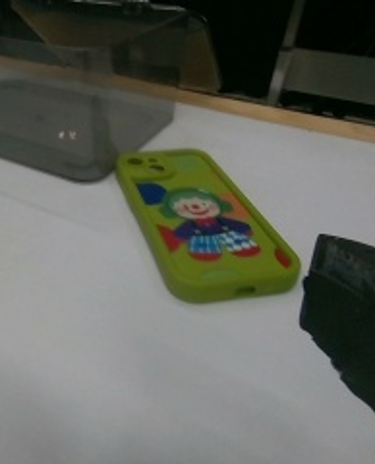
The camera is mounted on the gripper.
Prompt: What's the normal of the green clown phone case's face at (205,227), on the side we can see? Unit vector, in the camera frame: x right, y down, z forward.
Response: [0.14, -0.79, -0.60]

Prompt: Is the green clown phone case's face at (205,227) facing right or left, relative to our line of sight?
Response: Right

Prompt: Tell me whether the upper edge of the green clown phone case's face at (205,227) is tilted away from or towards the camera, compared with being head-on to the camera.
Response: Away

